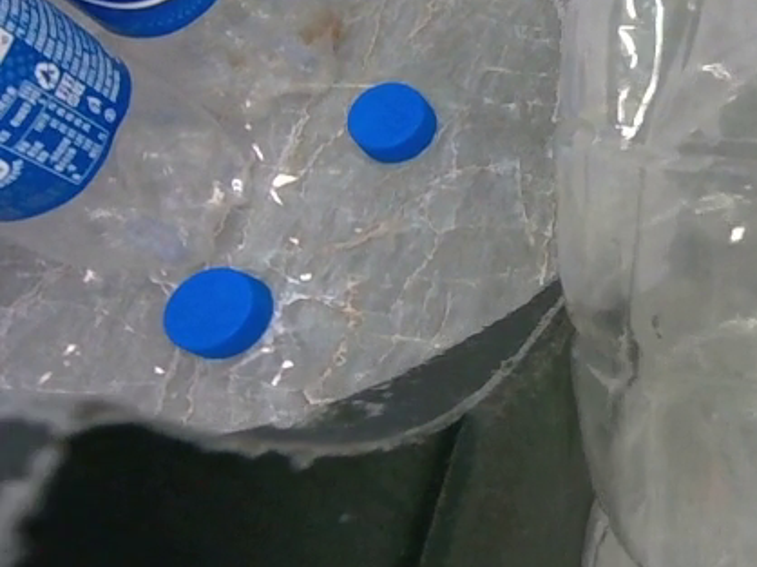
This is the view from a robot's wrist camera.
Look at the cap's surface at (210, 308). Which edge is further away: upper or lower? upper
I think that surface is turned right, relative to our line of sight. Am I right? no
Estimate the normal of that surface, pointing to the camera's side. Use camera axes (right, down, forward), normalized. [-0.33, -0.29, -0.90]
